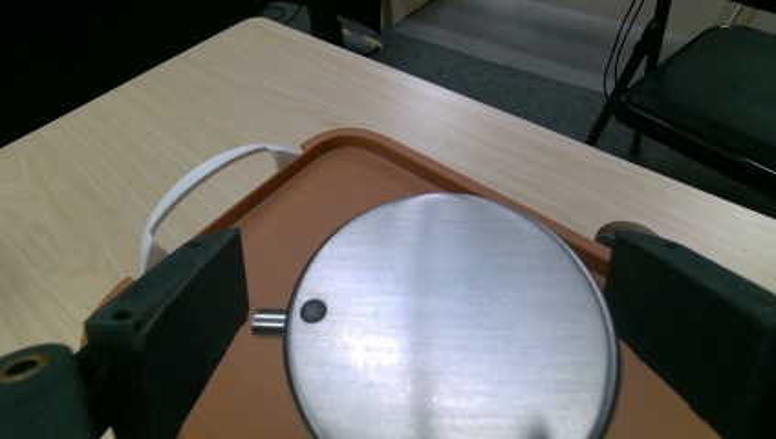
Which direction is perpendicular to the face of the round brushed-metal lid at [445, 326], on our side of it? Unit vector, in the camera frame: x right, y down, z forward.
x=-0.07, y=-0.61, z=-0.79

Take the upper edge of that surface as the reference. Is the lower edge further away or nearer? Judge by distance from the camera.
nearer

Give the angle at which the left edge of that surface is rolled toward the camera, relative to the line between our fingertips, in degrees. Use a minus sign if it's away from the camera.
-5

